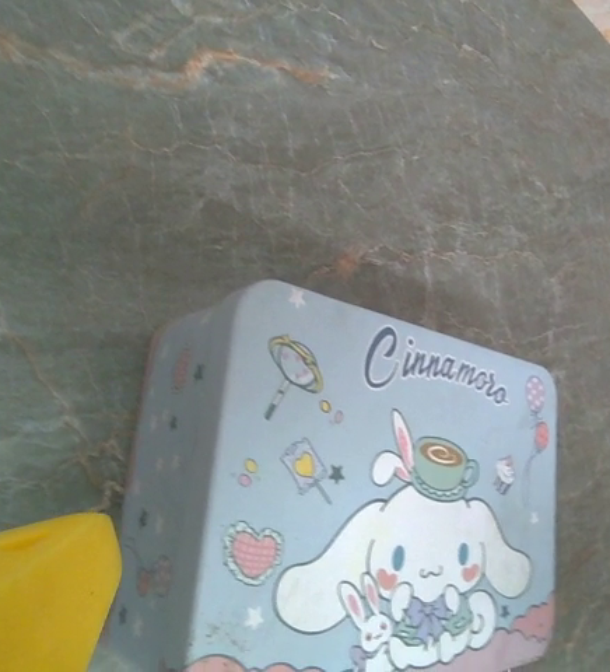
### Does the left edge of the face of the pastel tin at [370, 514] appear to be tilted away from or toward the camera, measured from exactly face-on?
Toward the camera

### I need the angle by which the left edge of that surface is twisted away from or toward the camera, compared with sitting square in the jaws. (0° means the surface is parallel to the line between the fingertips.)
Toward the camera by 44°

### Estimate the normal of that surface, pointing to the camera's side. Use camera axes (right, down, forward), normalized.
x=0.57, y=-0.12, z=-0.82

